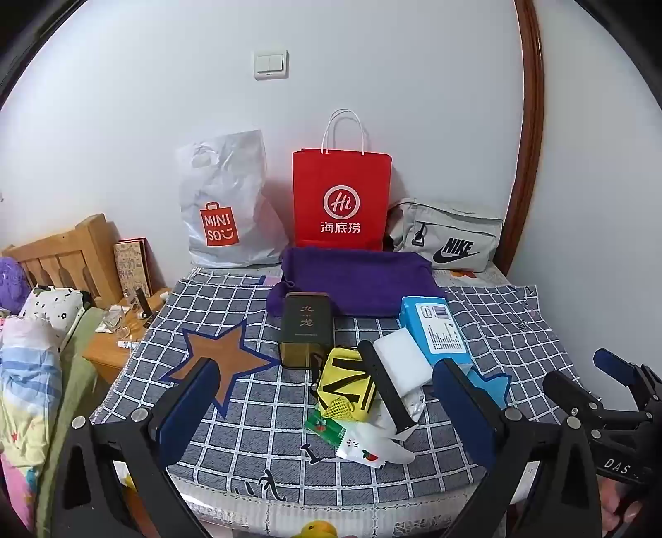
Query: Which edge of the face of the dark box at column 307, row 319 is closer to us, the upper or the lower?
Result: Lower.
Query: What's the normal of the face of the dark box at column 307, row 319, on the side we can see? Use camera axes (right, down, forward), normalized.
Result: [0.04, -0.86, -0.51]
